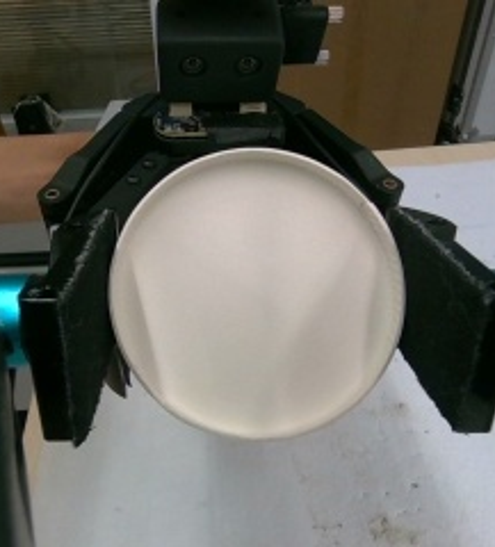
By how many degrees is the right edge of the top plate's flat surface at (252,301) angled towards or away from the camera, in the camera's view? 0 deg
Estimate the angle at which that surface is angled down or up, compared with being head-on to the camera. down by 4 deg
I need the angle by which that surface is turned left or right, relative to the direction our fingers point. left by 5 deg
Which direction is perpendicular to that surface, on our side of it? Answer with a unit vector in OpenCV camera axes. x=-0.01, y=0.02, z=-1.00
